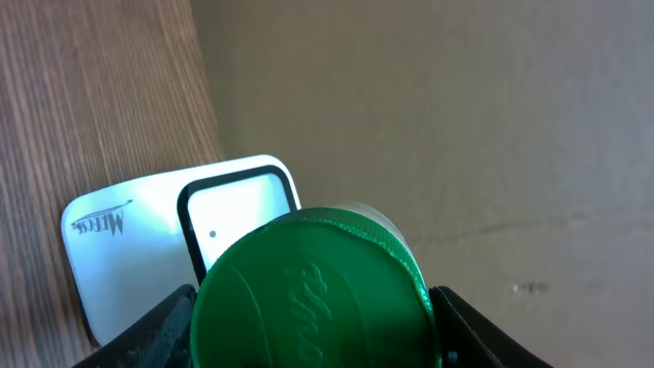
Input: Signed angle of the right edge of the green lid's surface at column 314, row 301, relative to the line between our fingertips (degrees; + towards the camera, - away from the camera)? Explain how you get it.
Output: Normal (right, down, forward): x=-0.05, y=0.00, z=-1.00
Line between the fingertips: x=1.00, y=0.01, z=0.00
Result: 3
